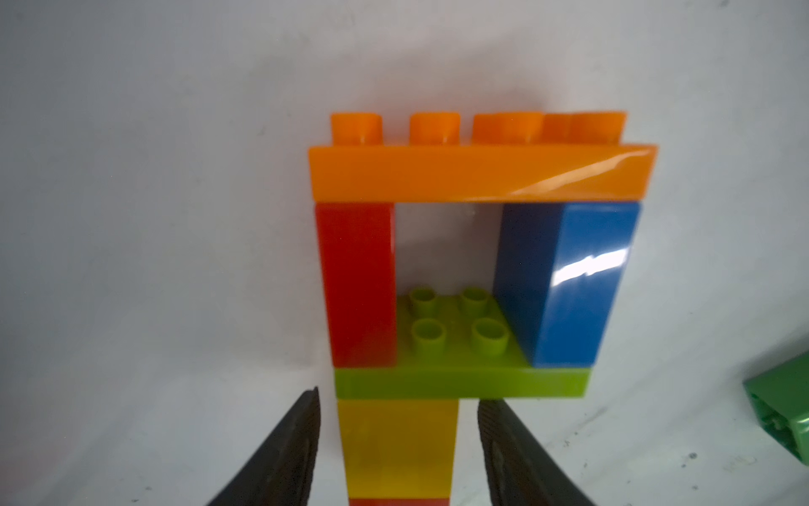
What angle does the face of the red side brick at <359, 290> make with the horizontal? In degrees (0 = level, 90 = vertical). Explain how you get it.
Normal (right, down, forward): x=0.04, y=0.39, z=-0.92
Up: x=0.01, y=0.41, z=-0.91
Result: 2 degrees
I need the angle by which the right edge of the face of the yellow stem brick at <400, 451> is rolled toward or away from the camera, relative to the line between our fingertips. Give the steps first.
Normal (right, down, forward): x=0.04, y=0.39, z=-0.92
Line between the fingertips: x=1.00, y=0.00, z=0.01
Result: 1 degree away
